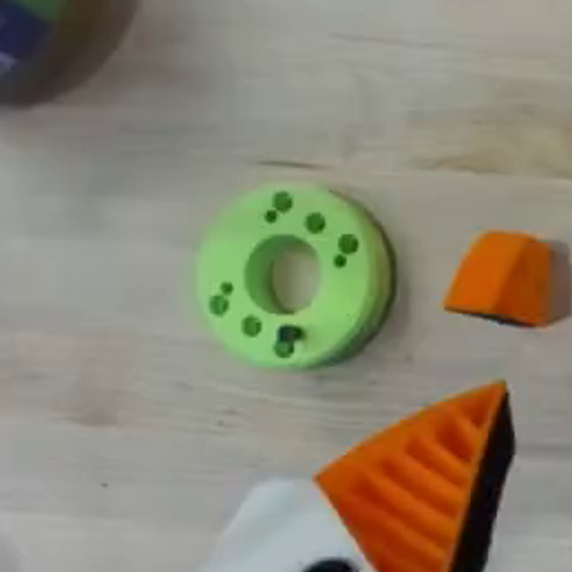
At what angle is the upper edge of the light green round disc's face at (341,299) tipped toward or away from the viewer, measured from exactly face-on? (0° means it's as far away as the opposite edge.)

6 degrees away from the viewer

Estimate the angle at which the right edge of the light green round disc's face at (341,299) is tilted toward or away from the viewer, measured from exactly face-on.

26 degrees toward the viewer

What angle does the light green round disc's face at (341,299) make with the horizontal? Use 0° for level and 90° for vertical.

0 degrees

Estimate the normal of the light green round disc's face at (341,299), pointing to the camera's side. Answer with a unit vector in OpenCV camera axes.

(-0.49, -0.11, -0.87)

